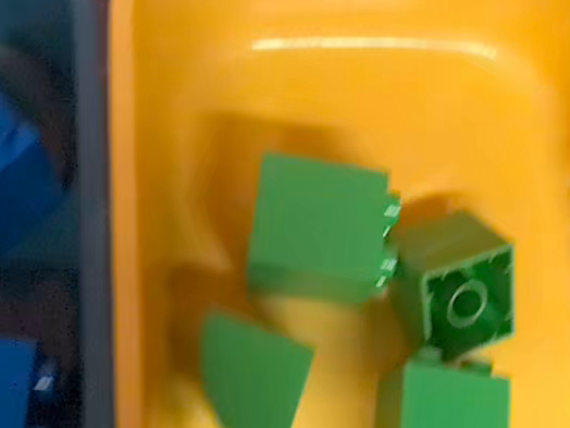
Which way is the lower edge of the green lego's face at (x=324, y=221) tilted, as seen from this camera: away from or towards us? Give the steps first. Normal (right, down, forward): [0.06, -0.35, -0.94]
Result: Towards
